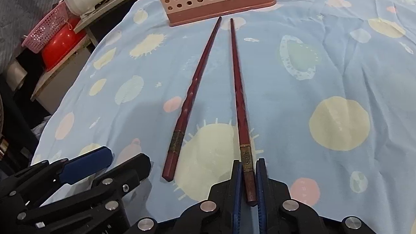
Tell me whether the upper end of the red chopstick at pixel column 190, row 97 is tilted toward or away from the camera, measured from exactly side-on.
away
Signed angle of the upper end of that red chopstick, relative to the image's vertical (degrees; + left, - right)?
-18
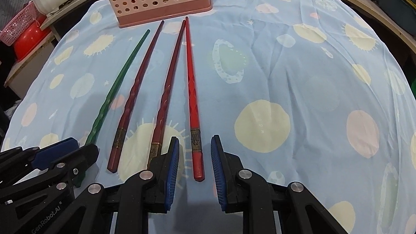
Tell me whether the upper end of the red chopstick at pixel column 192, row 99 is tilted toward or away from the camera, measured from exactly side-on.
away
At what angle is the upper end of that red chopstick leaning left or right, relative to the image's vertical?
left by 4°
